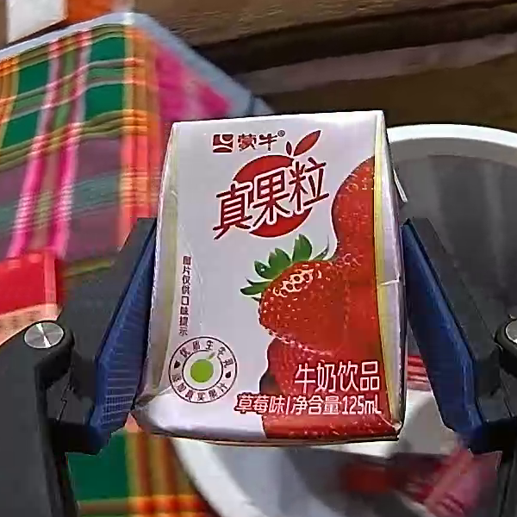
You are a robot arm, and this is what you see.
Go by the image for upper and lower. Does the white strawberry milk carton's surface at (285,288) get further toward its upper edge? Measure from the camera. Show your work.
Normal (right, down, forward): x=-0.17, y=-0.37, z=-0.91
Result: yes
